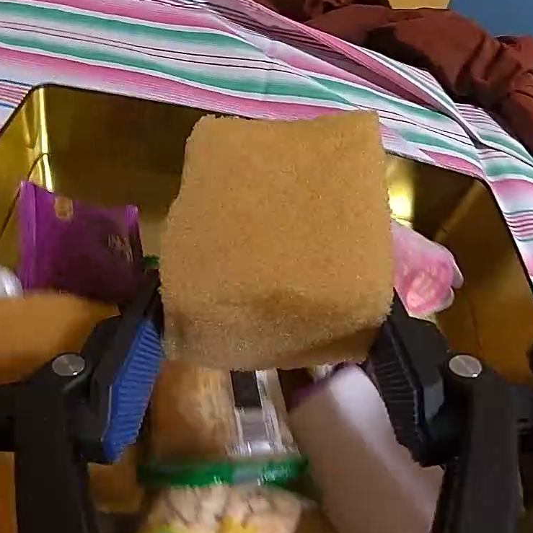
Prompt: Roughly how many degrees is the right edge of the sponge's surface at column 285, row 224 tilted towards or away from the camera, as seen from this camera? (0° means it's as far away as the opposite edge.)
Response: away from the camera by 8°

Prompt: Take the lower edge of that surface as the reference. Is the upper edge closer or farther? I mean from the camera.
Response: farther

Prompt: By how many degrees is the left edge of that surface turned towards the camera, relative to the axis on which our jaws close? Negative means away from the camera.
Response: 3

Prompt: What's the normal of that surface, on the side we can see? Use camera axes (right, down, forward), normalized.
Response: [0.08, -0.44, -0.89]

